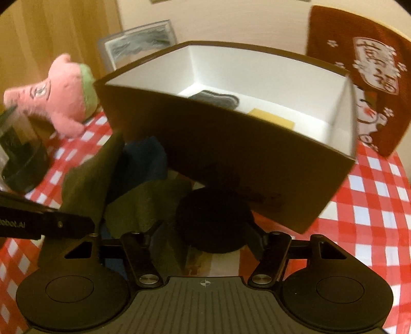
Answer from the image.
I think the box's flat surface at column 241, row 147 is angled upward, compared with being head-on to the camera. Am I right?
No
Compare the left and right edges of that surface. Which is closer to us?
Right
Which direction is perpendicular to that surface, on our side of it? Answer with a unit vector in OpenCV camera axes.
[-0.58, 0.64, -0.51]
